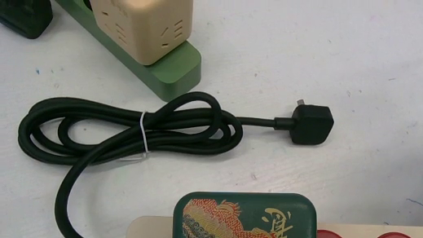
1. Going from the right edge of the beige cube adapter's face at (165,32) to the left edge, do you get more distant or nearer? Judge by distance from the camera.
Nearer.
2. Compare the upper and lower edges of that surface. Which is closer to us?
The upper edge.
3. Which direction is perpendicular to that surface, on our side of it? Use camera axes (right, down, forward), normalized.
(0.69, 0.66, -0.30)
